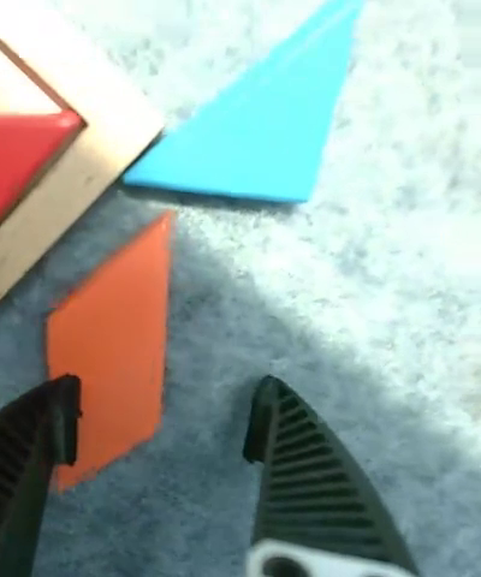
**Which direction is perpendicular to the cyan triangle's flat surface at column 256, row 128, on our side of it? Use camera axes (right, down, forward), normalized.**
(0.19, 0.39, -0.90)

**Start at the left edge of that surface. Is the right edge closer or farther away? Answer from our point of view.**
Farther away

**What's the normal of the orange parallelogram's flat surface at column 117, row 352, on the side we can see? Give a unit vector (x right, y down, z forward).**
(0.16, 0.43, -0.89)

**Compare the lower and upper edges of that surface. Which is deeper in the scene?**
Lower

